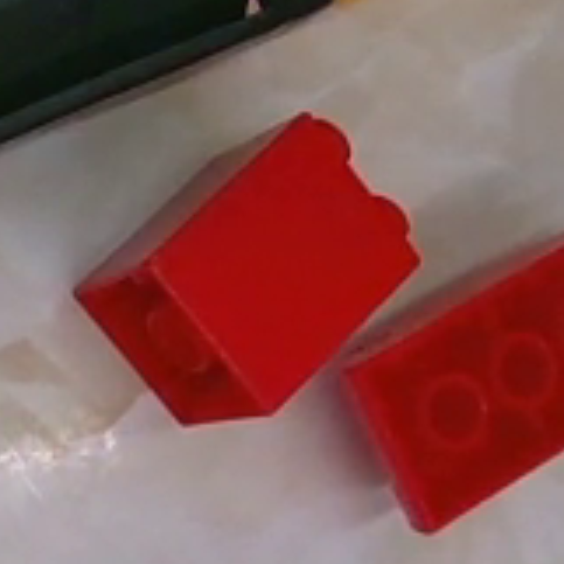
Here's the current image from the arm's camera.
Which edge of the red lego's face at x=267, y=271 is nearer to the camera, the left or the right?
The left edge.

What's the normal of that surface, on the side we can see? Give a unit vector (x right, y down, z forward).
(0.48, -0.14, -0.86)

